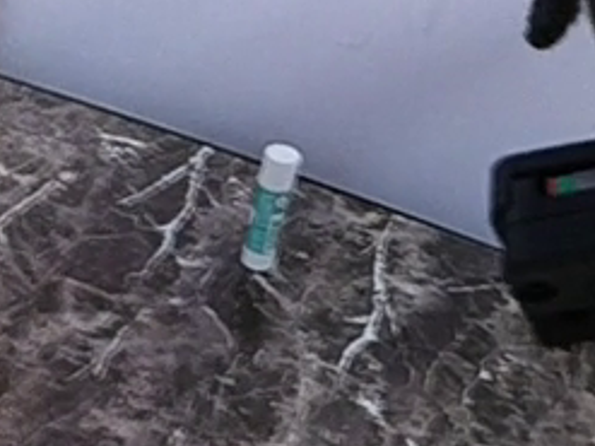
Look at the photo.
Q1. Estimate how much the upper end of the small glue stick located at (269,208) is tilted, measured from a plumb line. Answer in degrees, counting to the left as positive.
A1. -1

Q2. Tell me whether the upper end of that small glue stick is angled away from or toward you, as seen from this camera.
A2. Toward.

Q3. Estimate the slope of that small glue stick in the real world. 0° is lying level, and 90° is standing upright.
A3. 89°.

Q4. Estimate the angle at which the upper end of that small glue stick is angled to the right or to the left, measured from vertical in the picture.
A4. 14° right.

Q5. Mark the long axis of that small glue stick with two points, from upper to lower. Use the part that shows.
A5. (286,144) and (255,271)

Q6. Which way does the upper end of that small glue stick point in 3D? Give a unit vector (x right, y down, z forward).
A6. x=0.20, y=-0.80, z=-0.56

